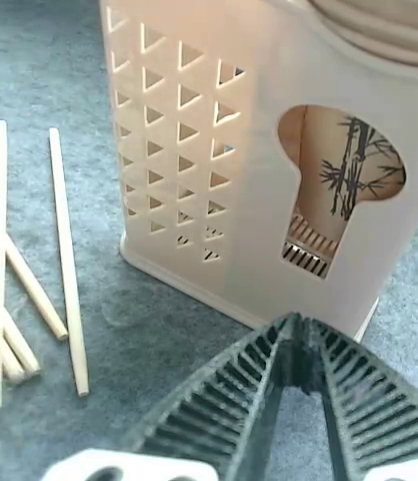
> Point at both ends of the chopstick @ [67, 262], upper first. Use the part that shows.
[53, 128] and [82, 395]
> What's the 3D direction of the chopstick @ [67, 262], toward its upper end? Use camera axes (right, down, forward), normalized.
x=-0.25, y=-0.71, z=0.66
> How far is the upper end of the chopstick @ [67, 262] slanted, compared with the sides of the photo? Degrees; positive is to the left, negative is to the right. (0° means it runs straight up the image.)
6
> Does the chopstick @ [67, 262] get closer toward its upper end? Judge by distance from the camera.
Nope.
